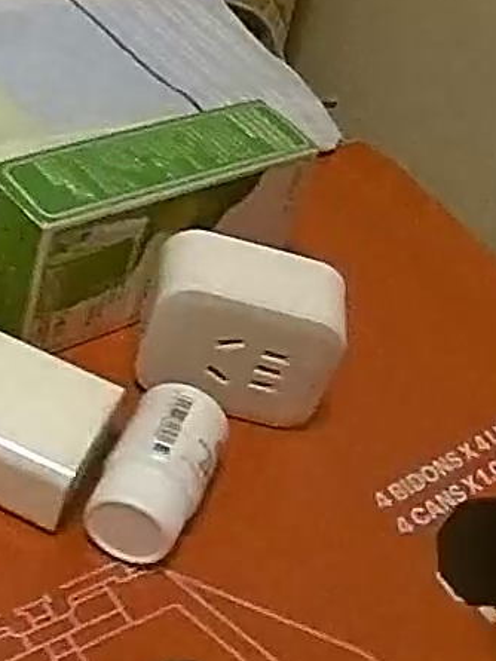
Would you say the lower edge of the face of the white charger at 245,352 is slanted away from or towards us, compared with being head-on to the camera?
Away.
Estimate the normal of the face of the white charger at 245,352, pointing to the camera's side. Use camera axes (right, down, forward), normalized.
[-0.01, 0.65, -0.76]
